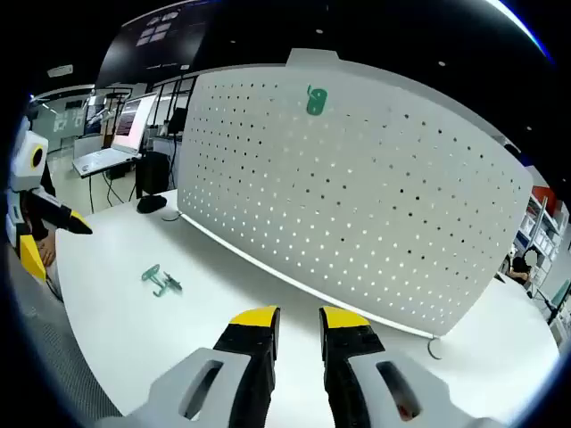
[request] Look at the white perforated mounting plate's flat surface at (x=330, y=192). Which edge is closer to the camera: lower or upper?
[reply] upper
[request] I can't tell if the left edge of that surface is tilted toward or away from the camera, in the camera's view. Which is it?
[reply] away
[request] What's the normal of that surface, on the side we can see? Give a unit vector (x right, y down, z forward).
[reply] [-0.45, 0.25, -0.86]
